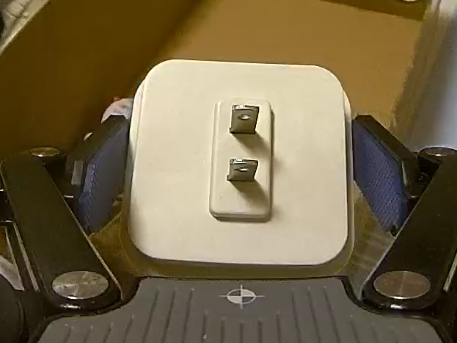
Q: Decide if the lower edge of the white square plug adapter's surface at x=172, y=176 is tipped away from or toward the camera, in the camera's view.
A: toward the camera
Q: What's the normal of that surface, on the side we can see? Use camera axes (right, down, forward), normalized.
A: x=0.02, y=-0.32, z=-0.95
